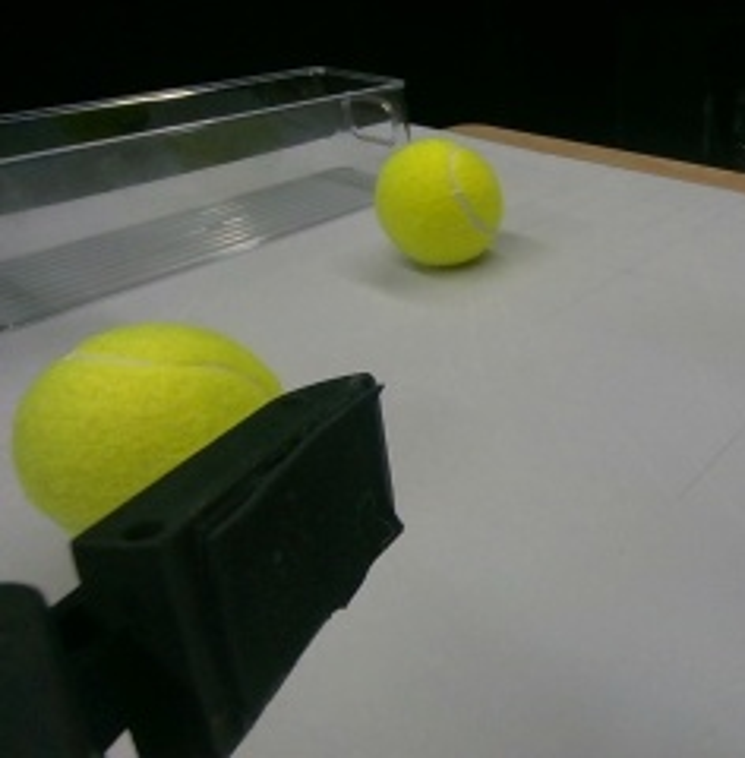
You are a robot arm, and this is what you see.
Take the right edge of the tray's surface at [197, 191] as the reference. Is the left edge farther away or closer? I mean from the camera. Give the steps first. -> Normal (right, down, forward): x=0.60, y=0.39, z=-0.70
Result: Closer.
